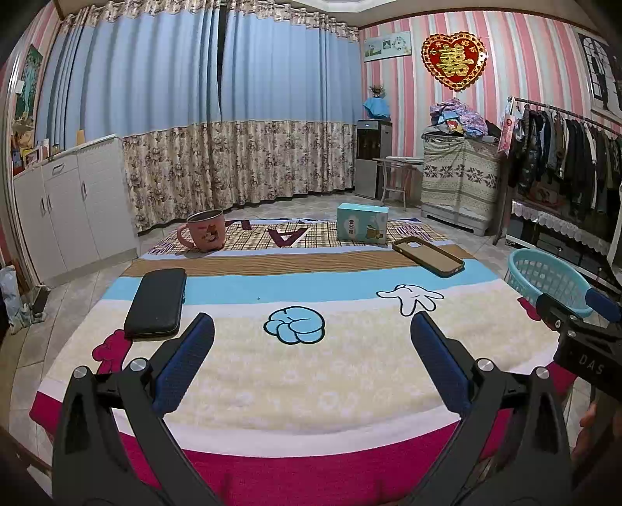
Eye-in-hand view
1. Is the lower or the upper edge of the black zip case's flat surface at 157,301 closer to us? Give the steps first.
Normal (right, down, forward): [0.04, -0.90, -0.43]
Result: lower
